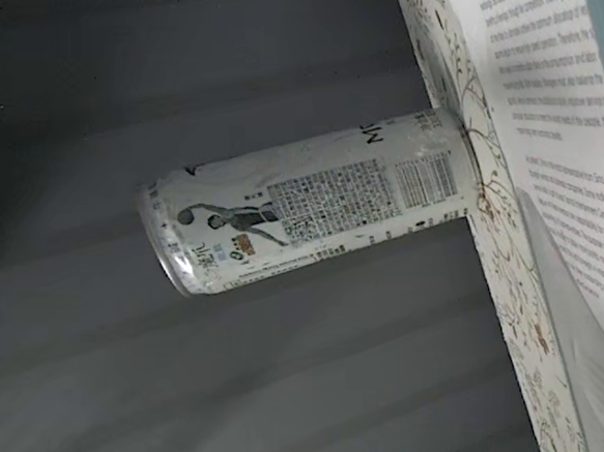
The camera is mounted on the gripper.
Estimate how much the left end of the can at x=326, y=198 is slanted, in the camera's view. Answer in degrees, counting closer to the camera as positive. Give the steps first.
Ends: left x=152, y=246; right x=471, y=158
Axis, right to left (right, down, forward): [-0.95, 0.32, 0.03]
Result: 0
